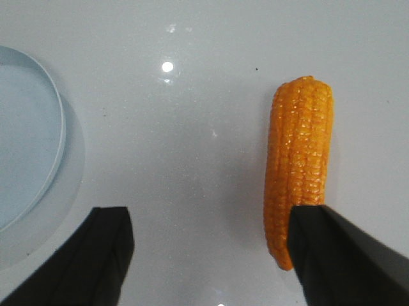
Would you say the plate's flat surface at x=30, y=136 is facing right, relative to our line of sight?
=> No
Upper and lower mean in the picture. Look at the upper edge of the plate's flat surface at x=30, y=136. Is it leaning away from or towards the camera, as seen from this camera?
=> Away from the camera
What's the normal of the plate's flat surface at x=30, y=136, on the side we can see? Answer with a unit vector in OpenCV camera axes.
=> x=-0.11, y=-0.25, z=-0.96
